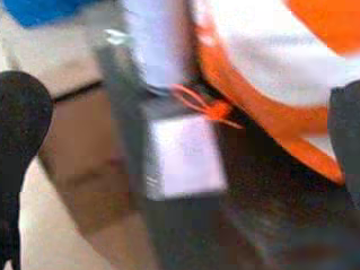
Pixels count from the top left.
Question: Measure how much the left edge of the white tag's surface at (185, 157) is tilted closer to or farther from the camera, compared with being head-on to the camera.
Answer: 7° farther from the camera.

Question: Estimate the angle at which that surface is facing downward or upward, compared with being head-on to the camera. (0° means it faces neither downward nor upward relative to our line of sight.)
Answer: 35° upward.

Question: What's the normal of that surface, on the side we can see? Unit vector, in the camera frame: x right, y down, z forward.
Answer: [-0.11, -0.60, -0.79]

